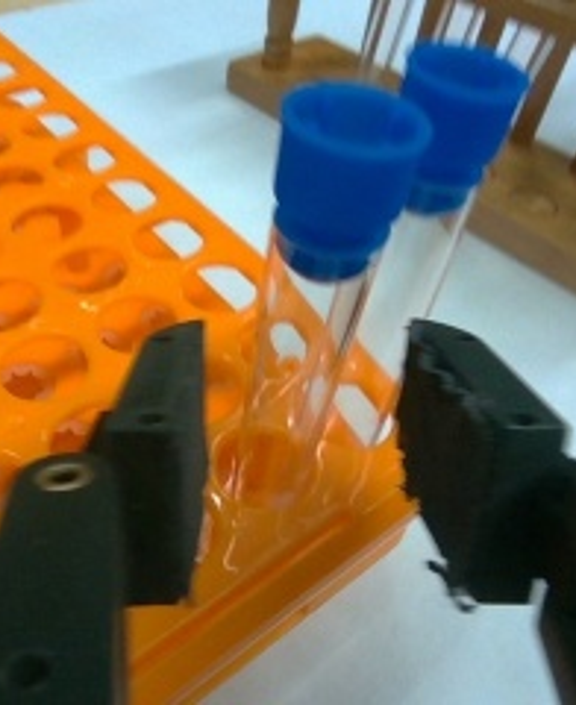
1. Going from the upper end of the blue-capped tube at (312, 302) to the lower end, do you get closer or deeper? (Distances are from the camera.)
Deeper.
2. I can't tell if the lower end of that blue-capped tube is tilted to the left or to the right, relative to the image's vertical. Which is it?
To the left.
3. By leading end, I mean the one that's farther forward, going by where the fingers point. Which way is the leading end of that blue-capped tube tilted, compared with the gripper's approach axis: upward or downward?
Downward.
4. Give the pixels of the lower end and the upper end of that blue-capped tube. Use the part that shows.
(260, 504) and (367, 87)
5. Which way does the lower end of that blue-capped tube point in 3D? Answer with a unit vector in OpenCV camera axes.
x=-0.14, y=0.61, z=0.78
